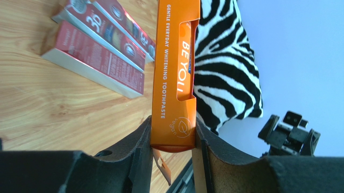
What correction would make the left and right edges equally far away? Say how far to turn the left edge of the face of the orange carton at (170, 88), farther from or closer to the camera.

Turn it 2° closer to the camera.

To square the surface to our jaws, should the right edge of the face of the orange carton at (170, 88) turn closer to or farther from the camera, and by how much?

Turn it 1° farther from the camera.

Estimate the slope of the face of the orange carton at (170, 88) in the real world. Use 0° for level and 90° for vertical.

62°.

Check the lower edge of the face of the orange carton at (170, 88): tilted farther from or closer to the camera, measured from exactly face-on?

Closer.

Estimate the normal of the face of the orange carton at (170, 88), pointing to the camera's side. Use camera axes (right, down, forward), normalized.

x=-0.03, y=-0.15, z=-0.99

